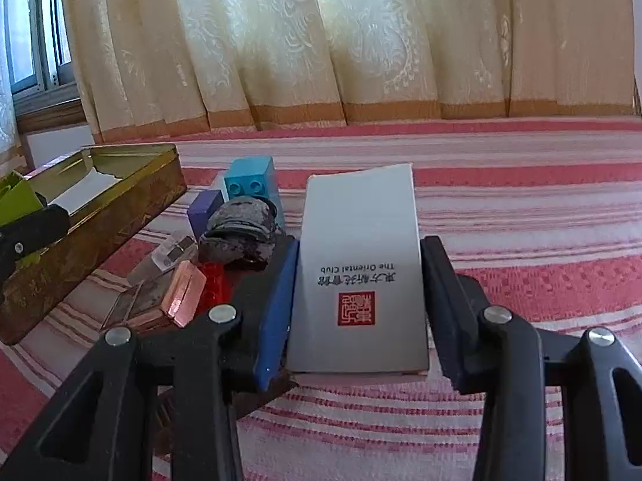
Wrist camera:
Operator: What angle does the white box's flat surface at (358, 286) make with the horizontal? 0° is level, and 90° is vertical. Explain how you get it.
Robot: Normal (right, down, forward): [-0.21, -0.53, -0.82]
Up: [-0.14, -0.83, -0.54]
Result: 24°
